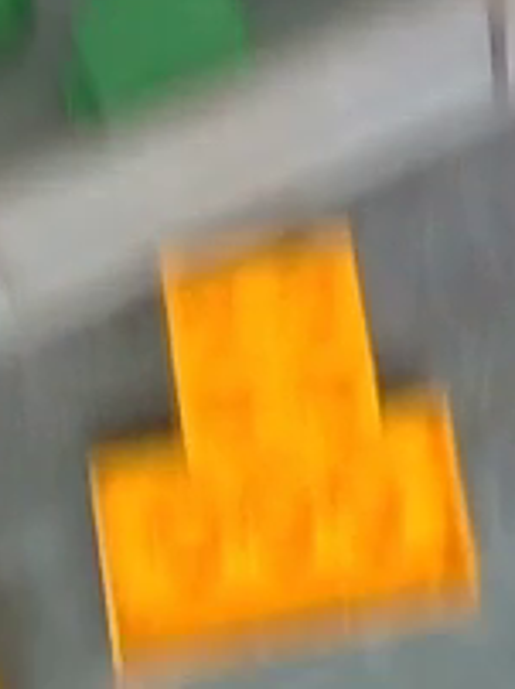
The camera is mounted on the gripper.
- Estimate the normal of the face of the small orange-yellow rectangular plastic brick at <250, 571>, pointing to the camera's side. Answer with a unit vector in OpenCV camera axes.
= x=0.10, y=0.14, z=-0.99
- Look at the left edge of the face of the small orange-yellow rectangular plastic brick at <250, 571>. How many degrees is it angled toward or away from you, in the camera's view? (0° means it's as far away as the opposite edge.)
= 6 degrees toward
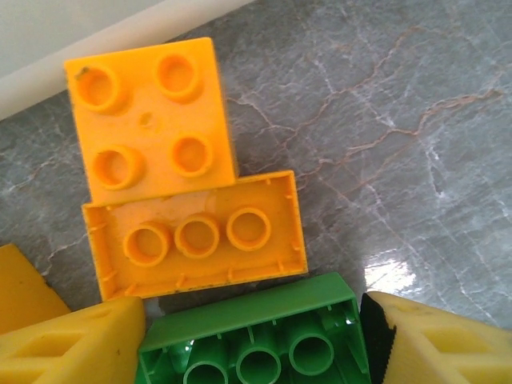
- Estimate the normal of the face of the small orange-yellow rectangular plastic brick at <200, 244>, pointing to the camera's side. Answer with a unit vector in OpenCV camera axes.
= x=0.01, y=0.05, z=-1.00
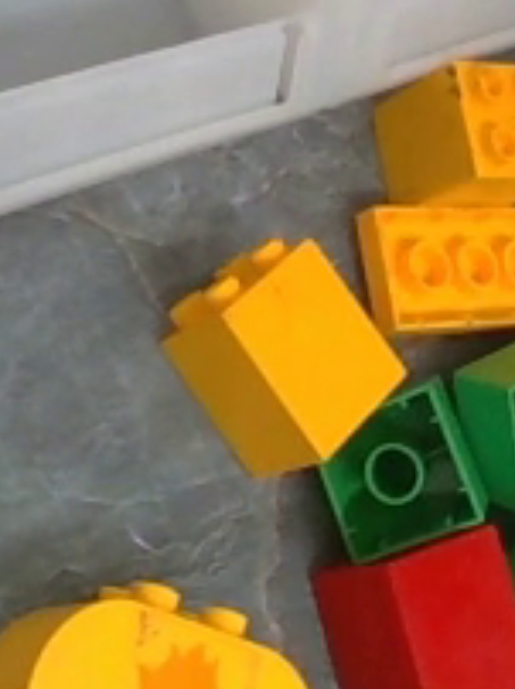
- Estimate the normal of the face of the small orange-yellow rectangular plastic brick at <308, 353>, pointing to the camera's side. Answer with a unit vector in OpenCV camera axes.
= x=0.48, y=-0.19, z=-0.86
